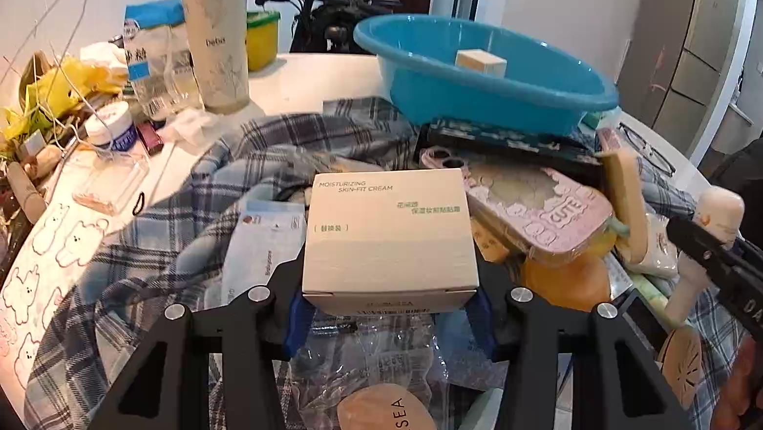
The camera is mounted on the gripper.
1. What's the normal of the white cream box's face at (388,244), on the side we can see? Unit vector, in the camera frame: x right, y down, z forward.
(-0.06, -0.41, -0.91)
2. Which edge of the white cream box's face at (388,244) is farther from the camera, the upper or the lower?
upper
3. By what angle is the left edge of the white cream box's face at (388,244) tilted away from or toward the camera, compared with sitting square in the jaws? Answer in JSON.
{"direction": "away", "degrees": 3}
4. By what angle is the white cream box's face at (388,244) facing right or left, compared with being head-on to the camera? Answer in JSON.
{"direction": "left", "degrees": 2}
